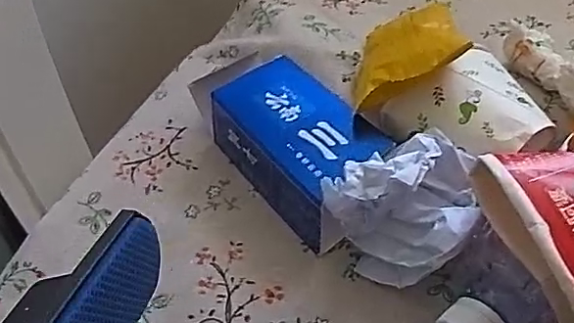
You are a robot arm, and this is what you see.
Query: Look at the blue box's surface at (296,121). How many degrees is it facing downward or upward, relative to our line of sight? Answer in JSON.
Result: {"direction": "up", "degrees": 44}
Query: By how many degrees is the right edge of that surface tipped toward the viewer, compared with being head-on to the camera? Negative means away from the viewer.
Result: 7
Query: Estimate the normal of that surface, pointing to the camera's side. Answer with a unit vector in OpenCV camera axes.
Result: x=-0.10, y=-0.64, z=-0.76
